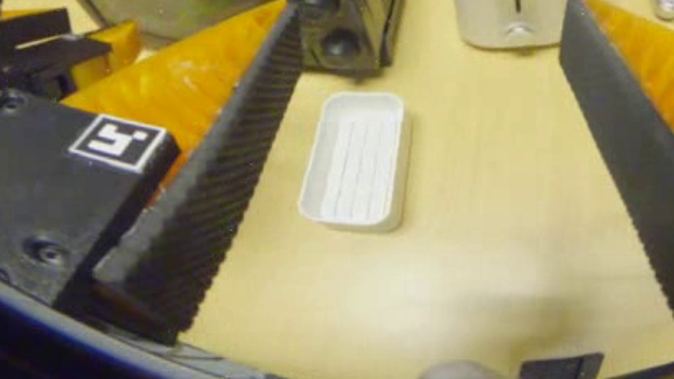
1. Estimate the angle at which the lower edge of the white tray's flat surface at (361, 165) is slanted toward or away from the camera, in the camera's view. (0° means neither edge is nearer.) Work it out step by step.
Normal (right, down, forward): (-0.23, -0.32, -0.92)
Result: 22 degrees toward
